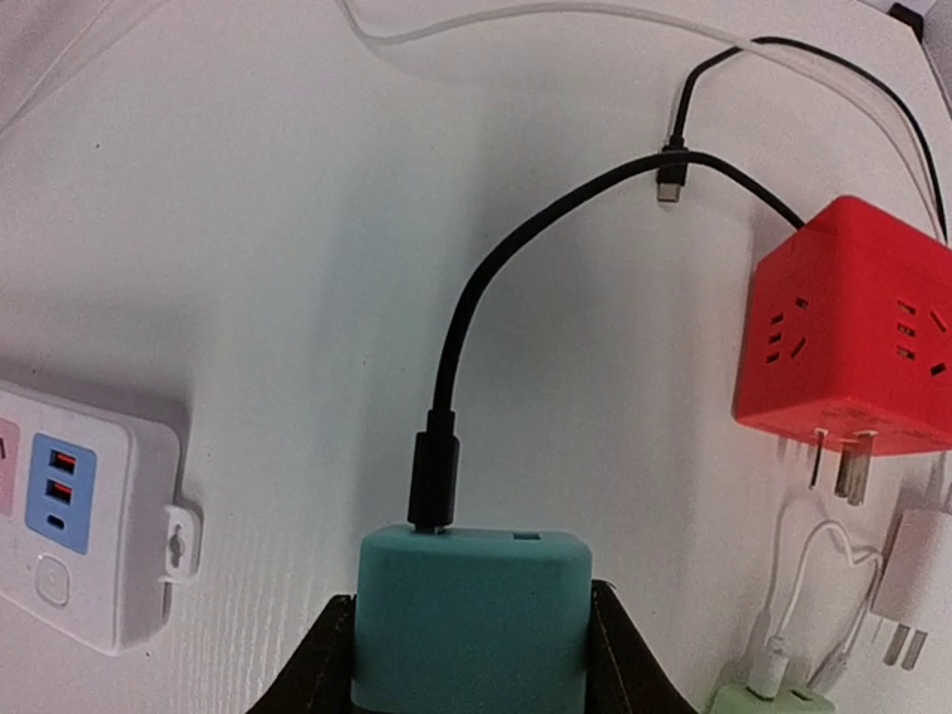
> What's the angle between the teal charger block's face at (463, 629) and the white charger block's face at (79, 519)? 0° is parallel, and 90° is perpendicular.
3 degrees
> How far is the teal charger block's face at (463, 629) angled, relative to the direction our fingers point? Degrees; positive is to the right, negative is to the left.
-1
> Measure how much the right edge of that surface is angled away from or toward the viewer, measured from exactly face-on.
toward by 1 degree
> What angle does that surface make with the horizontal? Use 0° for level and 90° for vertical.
2 degrees
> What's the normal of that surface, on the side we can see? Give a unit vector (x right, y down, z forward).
x=0.01, y=-0.25, z=-0.97
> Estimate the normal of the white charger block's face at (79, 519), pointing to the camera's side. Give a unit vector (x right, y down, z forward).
x=0.00, y=-0.20, z=-0.98
